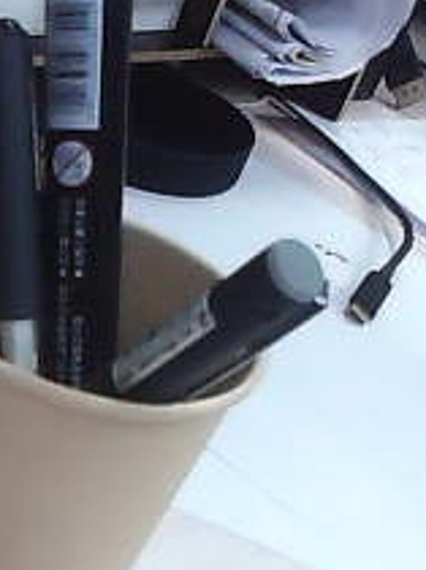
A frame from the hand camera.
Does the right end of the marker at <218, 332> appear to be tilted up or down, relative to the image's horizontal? Up.
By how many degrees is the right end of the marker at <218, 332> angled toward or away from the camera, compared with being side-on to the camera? 30 deg toward.
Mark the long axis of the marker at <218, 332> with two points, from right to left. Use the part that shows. <320, 261> and <119, 401>
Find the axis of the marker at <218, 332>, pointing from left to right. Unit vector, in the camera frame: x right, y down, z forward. [0.71, -0.52, -0.48]
